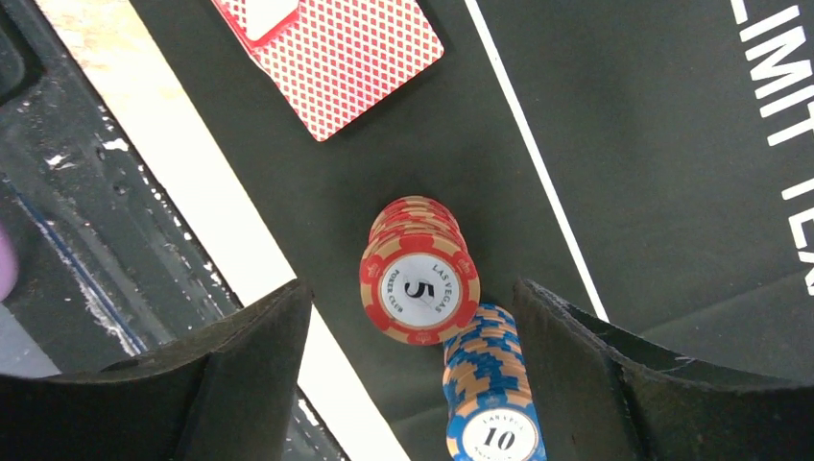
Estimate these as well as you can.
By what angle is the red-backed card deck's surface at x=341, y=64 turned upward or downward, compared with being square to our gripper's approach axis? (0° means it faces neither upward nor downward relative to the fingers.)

Up by 29 degrees

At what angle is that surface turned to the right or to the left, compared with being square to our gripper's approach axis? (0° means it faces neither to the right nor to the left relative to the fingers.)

Left by 3 degrees

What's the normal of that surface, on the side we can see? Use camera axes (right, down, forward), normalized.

x=-0.05, y=0.29, z=-0.95

